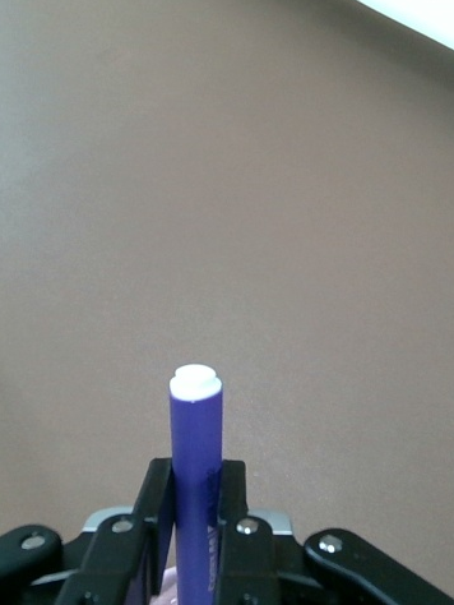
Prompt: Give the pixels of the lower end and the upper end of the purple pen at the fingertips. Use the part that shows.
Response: column 196, row 604 and column 196, row 365

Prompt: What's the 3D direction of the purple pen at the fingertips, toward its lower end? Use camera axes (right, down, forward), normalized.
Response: x=-0.02, y=0.96, z=0.27

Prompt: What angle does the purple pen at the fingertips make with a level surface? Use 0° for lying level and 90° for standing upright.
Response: 47 degrees.

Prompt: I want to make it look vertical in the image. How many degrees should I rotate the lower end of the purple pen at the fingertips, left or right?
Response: 0 degrees.

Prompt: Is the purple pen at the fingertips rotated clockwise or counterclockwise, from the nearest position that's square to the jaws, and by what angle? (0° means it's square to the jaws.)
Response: Clockwise by 2 degrees.

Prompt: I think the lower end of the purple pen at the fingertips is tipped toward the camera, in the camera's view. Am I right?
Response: No.

